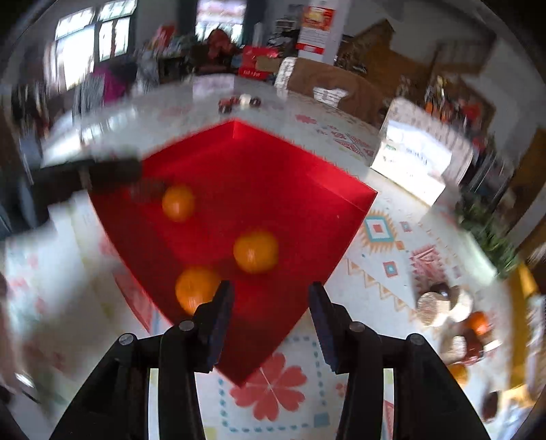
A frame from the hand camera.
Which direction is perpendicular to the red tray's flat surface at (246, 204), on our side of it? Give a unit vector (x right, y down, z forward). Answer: x=0.17, y=-0.65, z=-0.74
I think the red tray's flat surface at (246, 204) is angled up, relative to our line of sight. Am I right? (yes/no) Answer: Yes
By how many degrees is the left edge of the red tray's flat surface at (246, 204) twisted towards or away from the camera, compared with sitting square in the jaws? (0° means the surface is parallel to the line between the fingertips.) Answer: Towards by 9°
